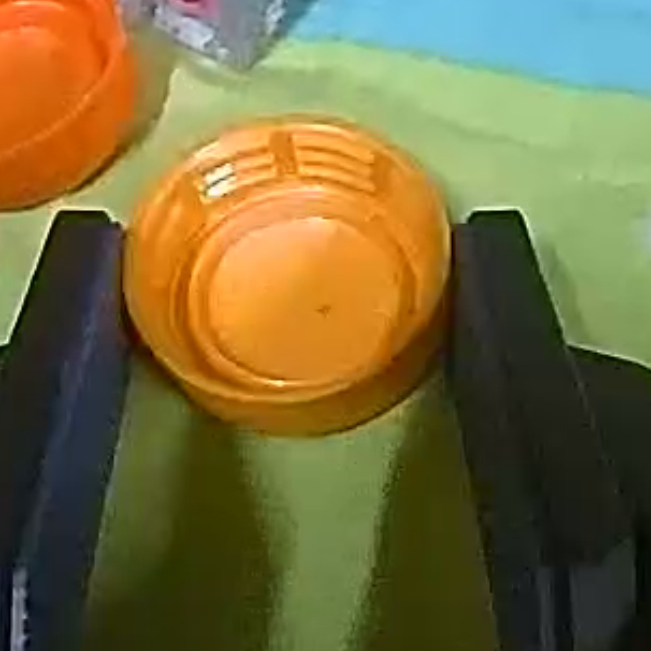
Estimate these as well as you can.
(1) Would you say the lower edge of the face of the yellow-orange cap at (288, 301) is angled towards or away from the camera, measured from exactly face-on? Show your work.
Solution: Normal (right, down, forward): (-0.04, -0.28, -0.96)
Result: towards the camera
